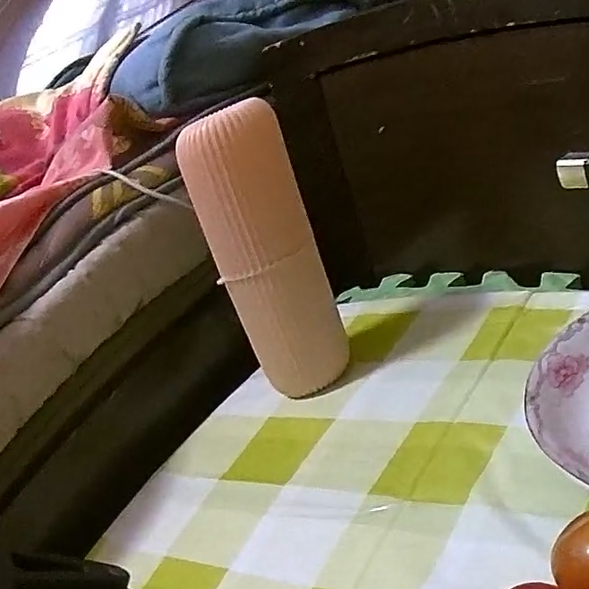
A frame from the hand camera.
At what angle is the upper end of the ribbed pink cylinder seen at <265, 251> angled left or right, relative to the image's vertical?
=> left by 18°
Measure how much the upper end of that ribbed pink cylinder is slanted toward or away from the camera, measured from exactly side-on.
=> toward by 16°
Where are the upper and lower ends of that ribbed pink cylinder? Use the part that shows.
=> <224, 108> and <316, 394>
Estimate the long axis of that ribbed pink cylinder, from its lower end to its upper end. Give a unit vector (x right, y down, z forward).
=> x=-0.33, y=-0.88, z=-0.34
